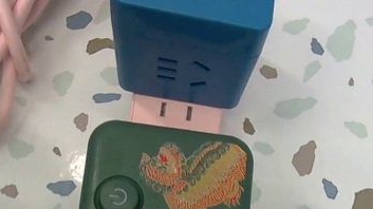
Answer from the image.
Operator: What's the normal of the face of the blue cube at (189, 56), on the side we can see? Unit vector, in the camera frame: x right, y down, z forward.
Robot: [-0.15, 0.85, -0.50]
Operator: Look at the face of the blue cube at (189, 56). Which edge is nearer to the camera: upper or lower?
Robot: Upper.
